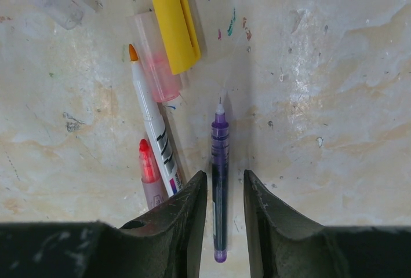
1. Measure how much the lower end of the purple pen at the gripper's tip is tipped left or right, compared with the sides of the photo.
0°
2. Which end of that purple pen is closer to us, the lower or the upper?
upper
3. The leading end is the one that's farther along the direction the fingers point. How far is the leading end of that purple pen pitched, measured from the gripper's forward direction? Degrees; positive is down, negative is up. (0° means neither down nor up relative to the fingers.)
-69
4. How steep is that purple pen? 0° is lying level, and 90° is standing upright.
0°
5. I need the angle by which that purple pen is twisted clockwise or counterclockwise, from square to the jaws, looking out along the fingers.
clockwise by 1°
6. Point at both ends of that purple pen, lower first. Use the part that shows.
(220,262) and (220,98)
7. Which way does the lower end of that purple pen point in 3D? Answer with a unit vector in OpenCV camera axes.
[0.03, 0.88, 0.47]
